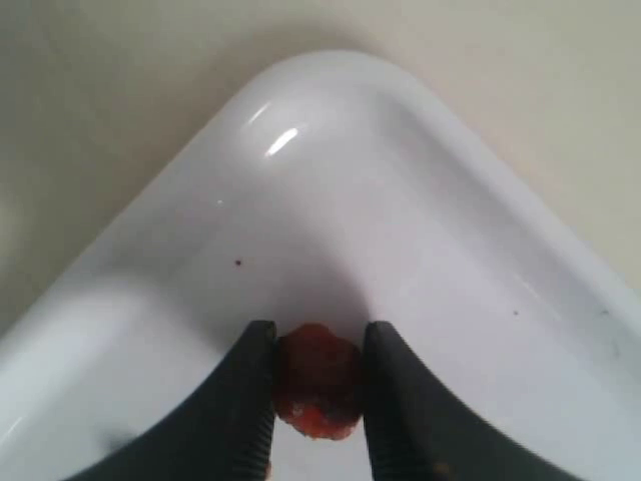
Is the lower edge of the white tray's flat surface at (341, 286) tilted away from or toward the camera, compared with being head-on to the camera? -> away from the camera
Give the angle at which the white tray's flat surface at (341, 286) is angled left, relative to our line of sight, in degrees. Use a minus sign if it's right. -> 2
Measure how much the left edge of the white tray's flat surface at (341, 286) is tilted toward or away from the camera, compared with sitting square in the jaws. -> 6° away from the camera
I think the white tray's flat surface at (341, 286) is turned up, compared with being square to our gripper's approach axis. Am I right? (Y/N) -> Y
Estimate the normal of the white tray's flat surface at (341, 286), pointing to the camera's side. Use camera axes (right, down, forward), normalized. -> [-0.08, 0.13, -0.99]
